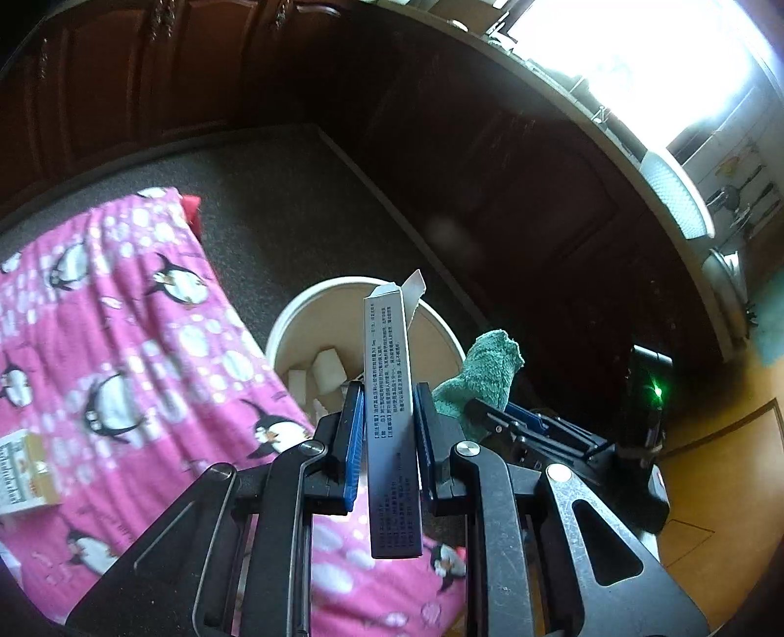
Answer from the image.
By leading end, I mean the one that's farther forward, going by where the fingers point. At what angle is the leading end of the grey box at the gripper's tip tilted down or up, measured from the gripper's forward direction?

Up by 42 degrees.

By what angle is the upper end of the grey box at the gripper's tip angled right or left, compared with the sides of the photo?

Left by 2 degrees.

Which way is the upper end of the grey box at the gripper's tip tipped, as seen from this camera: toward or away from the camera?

Away.

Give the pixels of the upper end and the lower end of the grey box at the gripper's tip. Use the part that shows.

(385,283) and (396,559)

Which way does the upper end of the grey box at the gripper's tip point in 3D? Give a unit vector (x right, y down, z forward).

x=-0.04, y=-0.84, z=0.54

